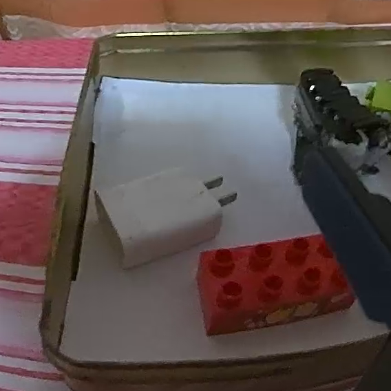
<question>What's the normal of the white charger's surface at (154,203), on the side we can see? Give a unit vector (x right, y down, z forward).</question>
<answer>x=0.14, y=-0.62, z=-0.77</answer>
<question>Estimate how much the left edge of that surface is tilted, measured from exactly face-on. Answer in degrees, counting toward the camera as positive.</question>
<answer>6</answer>
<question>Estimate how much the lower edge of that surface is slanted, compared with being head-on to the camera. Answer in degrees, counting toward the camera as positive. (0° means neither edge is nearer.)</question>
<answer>37</answer>
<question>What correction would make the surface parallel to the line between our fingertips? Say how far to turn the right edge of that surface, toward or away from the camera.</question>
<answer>turn it toward the camera by 1 degree</answer>
